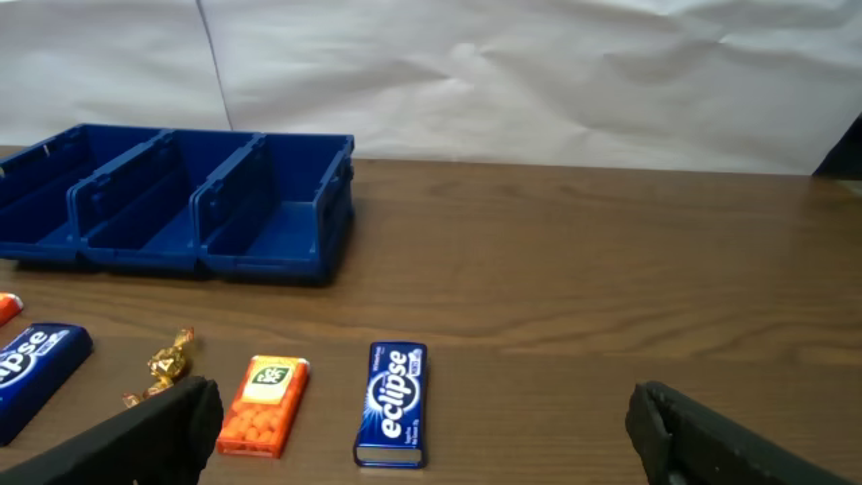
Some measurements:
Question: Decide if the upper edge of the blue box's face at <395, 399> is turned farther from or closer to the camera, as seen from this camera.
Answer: Farther

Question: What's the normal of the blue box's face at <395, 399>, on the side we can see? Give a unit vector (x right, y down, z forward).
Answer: (0.02, -0.82, -0.57)

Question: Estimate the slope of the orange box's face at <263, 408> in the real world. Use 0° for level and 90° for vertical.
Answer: 5 degrees

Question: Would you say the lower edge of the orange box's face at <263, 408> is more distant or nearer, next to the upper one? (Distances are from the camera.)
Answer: Nearer

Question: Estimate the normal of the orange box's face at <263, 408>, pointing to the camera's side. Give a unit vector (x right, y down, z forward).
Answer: (0.02, -0.79, -0.62)

